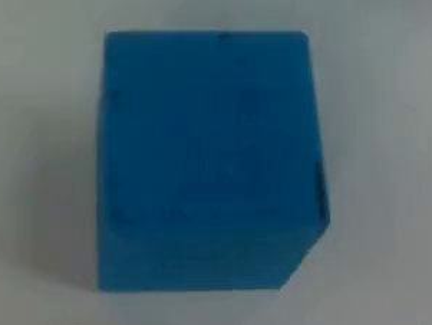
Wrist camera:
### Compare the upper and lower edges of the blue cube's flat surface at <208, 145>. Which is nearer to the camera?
Lower.

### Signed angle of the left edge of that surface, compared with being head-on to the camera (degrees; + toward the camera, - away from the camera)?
7

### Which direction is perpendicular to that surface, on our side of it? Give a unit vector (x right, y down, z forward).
[0.12, -0.44, -0.89]

